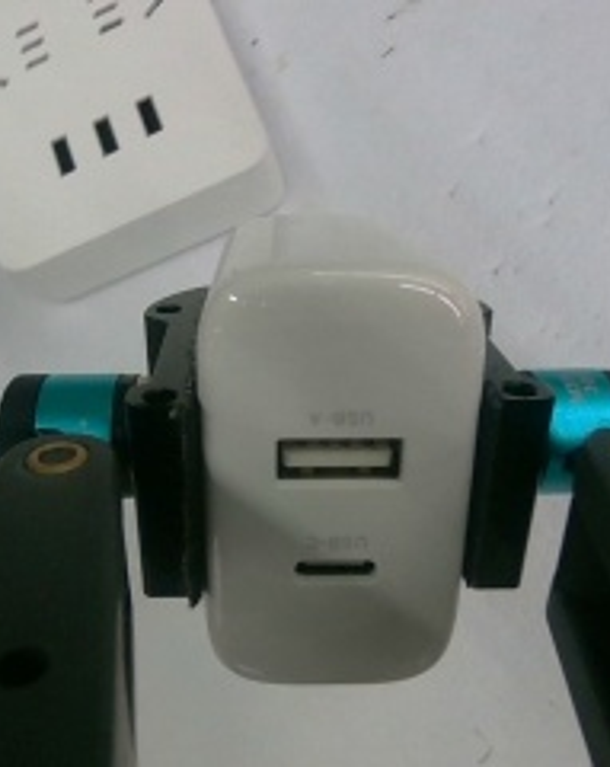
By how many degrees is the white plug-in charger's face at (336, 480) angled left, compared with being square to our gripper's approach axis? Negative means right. 1
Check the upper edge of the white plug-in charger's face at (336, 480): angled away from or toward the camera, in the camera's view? Toward the camera.
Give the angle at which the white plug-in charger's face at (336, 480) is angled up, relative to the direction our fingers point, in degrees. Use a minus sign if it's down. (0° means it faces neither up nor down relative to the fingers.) -1
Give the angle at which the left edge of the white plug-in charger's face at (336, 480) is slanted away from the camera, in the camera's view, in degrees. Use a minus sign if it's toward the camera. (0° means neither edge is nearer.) -6
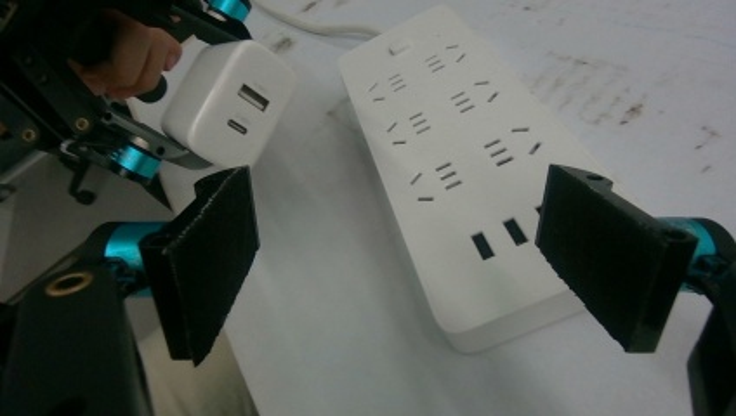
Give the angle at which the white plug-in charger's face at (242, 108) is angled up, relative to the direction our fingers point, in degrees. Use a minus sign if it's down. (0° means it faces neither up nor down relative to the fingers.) 2
